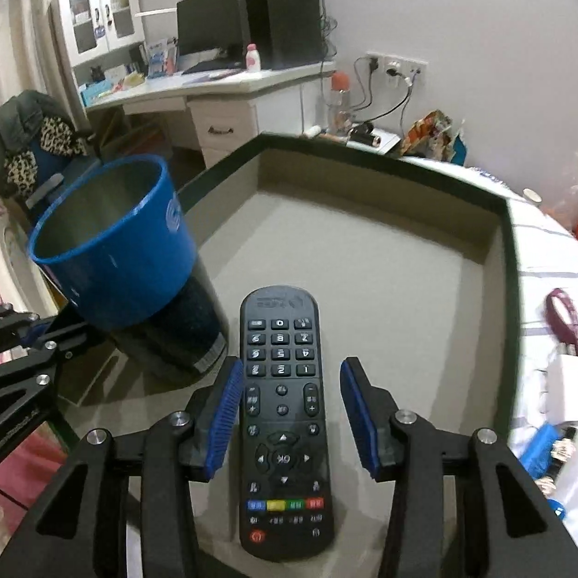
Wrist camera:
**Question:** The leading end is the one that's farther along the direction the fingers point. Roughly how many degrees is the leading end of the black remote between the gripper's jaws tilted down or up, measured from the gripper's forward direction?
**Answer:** 41° up

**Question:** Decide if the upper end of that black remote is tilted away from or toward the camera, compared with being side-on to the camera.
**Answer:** away from the camera

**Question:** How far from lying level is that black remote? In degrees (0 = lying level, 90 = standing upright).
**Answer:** 2°

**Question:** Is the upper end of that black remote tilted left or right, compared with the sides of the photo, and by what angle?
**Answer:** 2° left

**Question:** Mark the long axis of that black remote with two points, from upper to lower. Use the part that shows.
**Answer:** 278,285 and 289,560

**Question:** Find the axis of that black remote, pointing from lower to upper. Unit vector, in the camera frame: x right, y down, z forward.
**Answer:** (-0.04, -0.81, 0.58)

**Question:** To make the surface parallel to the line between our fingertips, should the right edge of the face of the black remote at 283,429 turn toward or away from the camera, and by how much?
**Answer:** 0°

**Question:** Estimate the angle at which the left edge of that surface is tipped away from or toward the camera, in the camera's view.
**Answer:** 1° away from the camera

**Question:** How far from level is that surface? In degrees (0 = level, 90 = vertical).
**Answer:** 4°

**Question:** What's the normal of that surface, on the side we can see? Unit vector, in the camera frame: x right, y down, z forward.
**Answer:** (0.01, -0.58, -0.81)

